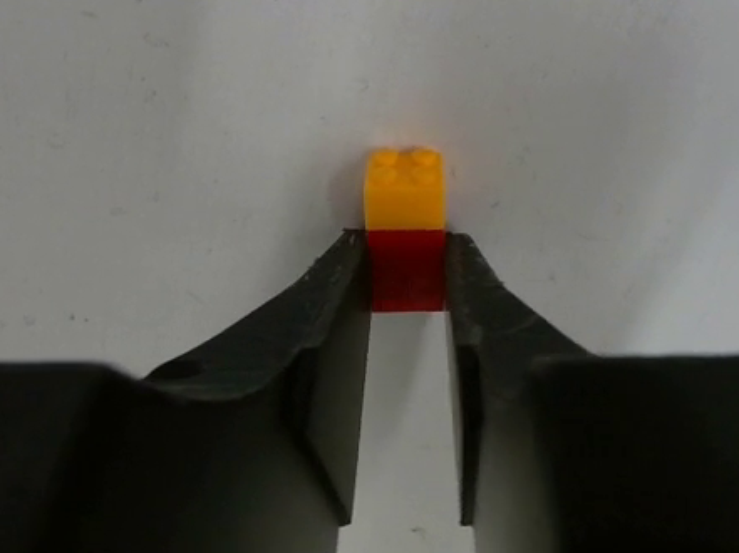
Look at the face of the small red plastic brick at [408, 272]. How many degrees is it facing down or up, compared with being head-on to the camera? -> Down by 33°
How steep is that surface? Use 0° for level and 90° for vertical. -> 2°
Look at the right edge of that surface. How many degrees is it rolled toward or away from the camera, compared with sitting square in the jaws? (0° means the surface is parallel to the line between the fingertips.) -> Away from the camera by 3°
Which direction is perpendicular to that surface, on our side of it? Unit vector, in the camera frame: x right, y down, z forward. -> x=-0.02, y=0.54, z=-0.84
